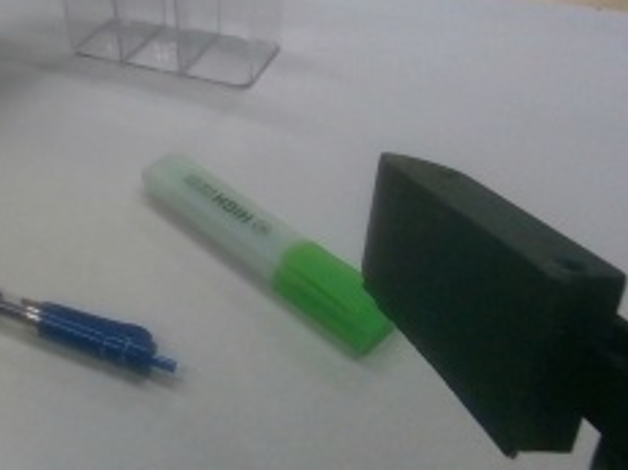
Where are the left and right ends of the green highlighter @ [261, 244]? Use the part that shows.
[150, 163] and [387, 336]
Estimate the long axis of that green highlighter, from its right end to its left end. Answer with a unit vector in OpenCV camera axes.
[-0.76, -0.51, 0.41]
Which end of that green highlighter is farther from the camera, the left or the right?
Left
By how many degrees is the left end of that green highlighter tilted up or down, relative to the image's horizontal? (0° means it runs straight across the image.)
36 degrees up
